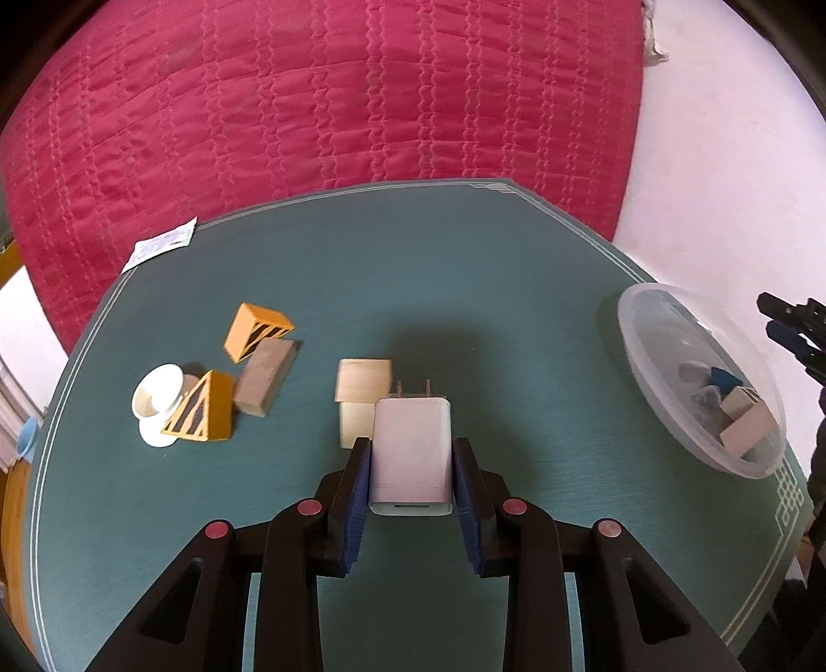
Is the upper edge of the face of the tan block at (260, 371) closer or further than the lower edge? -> Further
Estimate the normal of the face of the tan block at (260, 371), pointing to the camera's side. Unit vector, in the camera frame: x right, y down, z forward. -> (0.06, -0.72, -0.69)
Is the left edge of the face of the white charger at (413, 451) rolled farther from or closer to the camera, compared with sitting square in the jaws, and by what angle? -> Farther by 3 deg
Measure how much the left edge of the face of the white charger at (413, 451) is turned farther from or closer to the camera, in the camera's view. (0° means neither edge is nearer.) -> Farther by 2 deg
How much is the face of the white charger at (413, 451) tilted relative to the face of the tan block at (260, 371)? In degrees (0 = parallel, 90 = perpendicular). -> 10 deg
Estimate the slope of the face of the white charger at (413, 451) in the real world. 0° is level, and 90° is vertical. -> 10 deg
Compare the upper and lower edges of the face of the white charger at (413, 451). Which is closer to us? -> Lower
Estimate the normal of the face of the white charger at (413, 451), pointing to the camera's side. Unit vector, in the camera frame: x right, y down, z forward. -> (-0.04, -0.61, -0.79)
